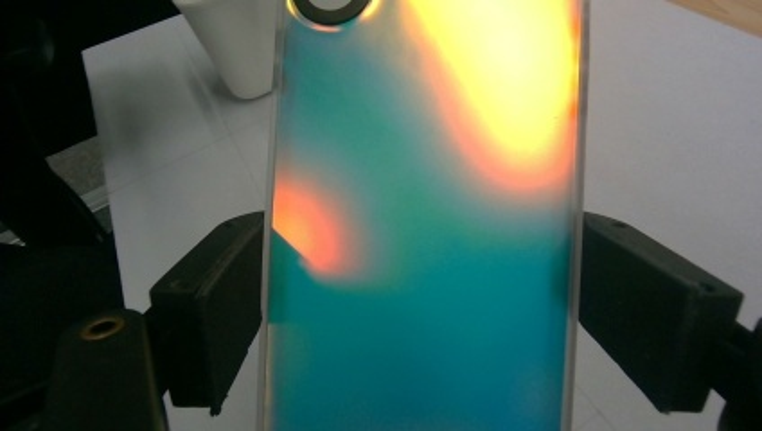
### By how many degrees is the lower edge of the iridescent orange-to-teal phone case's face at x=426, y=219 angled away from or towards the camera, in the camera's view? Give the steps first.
Normal (right, down, forward): x=-0.03, y=0.01, z=-1.00
Result: Away by 1 deg

